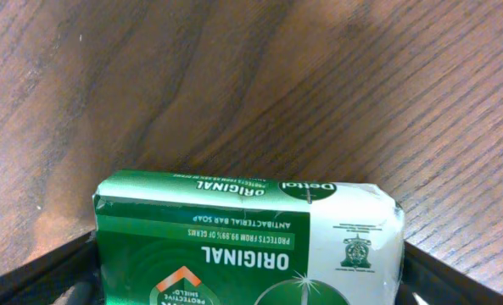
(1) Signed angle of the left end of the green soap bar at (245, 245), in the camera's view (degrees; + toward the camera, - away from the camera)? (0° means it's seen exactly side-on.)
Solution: -7
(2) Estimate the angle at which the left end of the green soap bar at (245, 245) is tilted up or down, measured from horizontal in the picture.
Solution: 1° down
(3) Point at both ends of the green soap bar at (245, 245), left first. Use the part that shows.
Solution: (84, 246) and (407, 242)
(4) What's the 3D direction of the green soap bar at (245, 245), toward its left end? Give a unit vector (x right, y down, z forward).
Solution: [-1.00, 0.04, 0.06]
